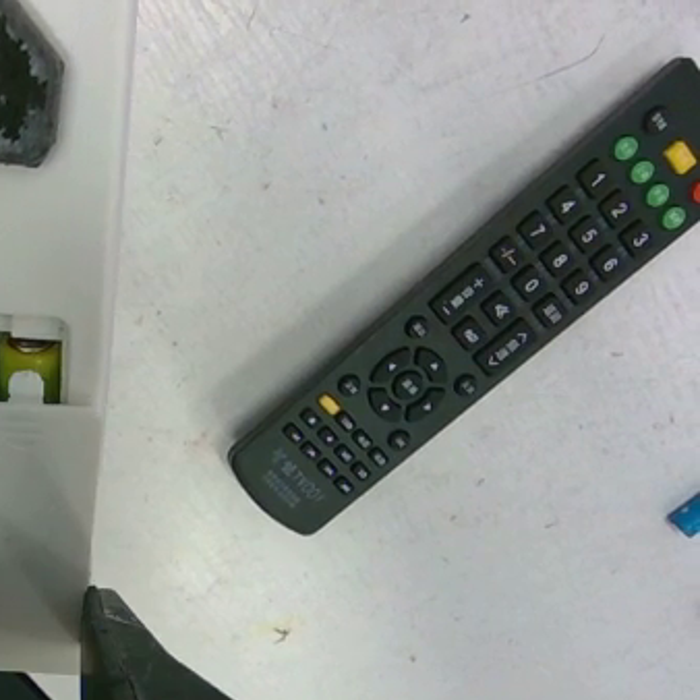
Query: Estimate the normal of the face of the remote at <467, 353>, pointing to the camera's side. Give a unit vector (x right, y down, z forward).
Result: (0.32, 0.25, -0.91)
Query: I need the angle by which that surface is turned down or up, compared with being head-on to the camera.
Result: 17 degrees down
